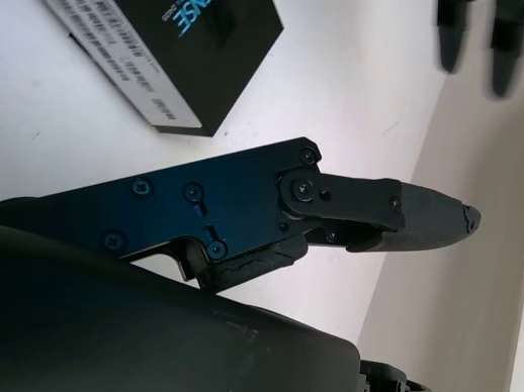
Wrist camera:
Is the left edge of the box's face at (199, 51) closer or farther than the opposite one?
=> closer
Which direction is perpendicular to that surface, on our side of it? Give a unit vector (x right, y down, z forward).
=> (0.83, 0.14, -0.53)
